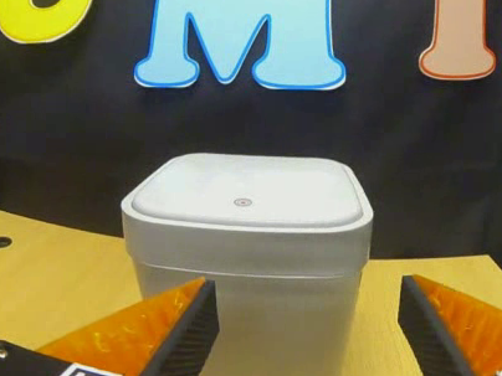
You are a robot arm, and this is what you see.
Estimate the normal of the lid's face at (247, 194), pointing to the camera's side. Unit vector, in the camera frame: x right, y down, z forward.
[0.00, -0.93, -0.37]
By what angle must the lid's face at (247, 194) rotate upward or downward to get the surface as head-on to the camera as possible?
turn it downward by 68°
